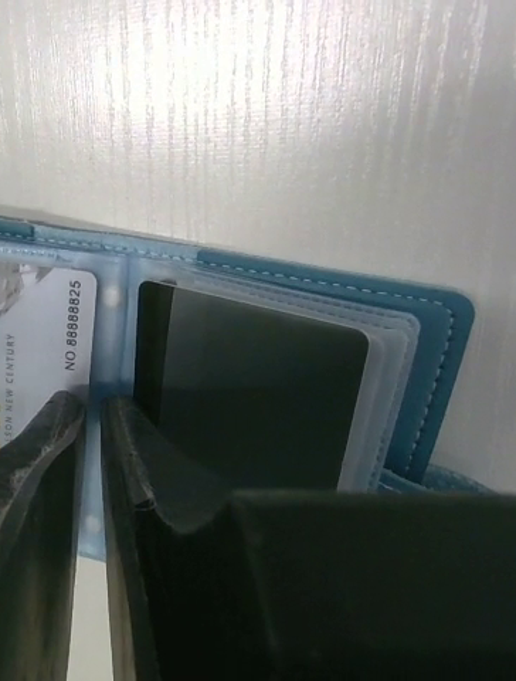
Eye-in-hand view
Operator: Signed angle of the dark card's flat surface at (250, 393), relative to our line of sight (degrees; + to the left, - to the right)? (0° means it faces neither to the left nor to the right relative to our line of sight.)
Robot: 19
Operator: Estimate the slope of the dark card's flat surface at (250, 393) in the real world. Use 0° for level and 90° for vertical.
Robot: 8°
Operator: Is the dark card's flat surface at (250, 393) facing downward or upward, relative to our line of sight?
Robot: down
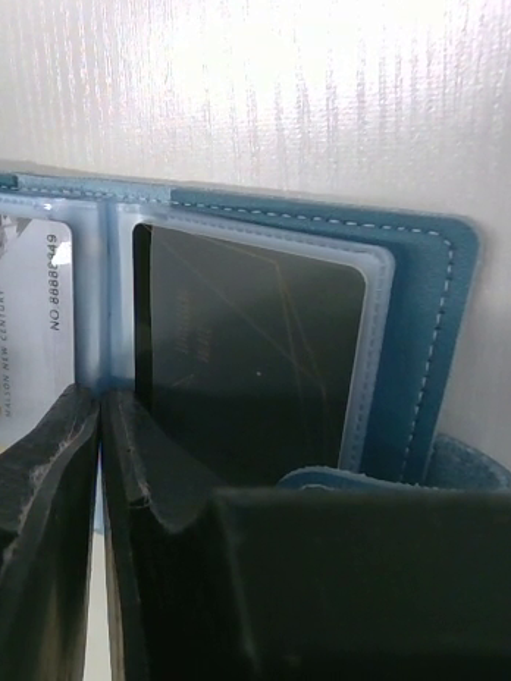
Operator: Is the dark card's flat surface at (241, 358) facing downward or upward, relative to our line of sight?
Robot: down
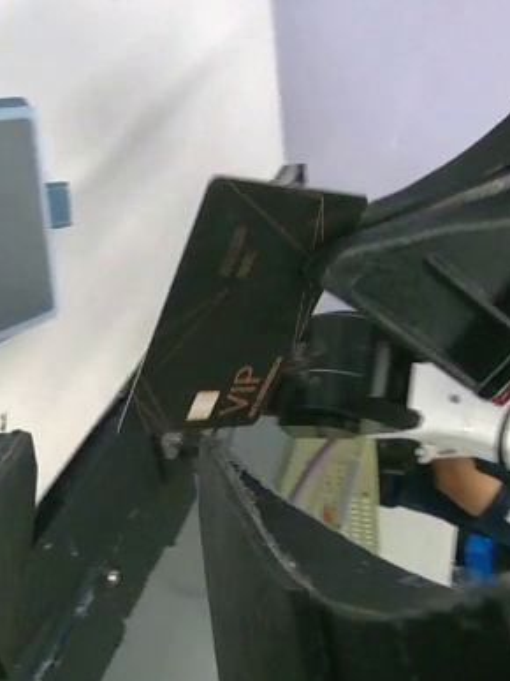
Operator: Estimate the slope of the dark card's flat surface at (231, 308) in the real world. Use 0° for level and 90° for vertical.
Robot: 44°
